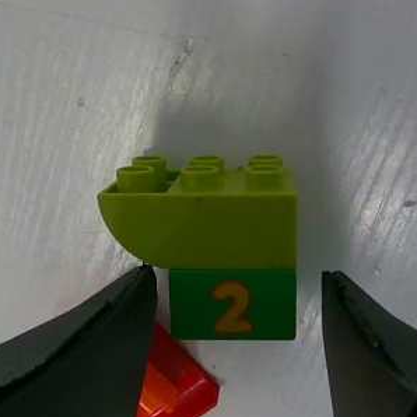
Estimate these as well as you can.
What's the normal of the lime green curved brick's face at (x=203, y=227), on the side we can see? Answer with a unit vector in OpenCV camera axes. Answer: (-0.12, 0.37, -0.92)
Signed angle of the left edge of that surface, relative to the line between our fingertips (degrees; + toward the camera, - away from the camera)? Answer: -2
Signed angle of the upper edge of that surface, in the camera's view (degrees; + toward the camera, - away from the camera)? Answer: 24
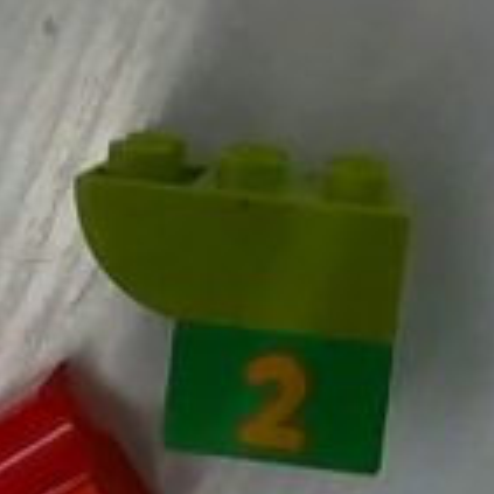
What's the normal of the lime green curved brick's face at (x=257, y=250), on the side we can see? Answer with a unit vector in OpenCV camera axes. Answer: (-0.08, 0.20, -0.98)
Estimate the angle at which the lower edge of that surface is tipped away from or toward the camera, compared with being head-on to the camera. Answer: Away by 12 deg
